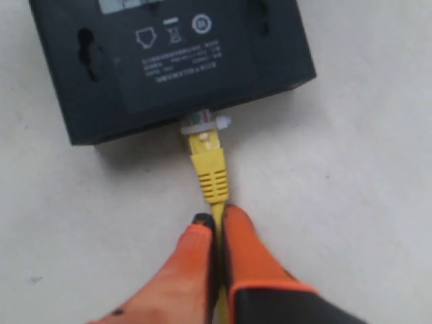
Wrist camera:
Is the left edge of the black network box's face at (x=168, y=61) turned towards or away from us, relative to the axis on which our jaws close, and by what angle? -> 5 degrees towards us
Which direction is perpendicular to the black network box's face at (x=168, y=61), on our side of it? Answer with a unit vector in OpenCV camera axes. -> [0.10, 0.07, -0.99]
